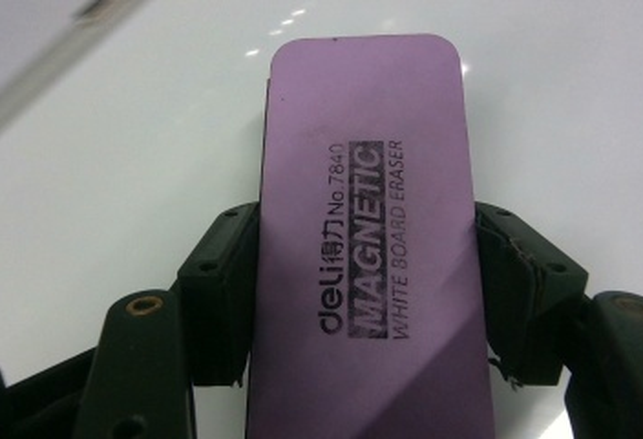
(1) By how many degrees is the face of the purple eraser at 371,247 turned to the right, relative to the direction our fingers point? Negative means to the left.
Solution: -5
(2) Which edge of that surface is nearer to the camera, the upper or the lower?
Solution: The lower edge
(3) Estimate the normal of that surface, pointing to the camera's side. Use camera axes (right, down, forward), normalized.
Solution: [-0.07, -0.27, -0.96]
